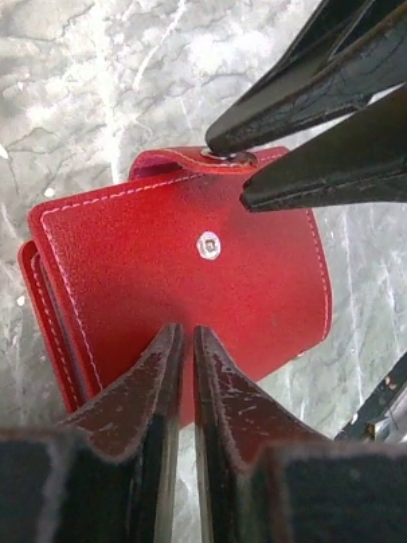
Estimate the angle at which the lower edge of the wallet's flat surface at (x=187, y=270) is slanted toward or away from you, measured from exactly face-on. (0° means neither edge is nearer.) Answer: toward me by 4 degrees
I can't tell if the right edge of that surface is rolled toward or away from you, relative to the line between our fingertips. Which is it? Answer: away from me
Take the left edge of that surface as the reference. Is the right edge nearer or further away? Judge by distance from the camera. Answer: further away
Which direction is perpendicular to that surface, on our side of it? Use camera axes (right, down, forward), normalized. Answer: [0.63, -0.05, -0.78]
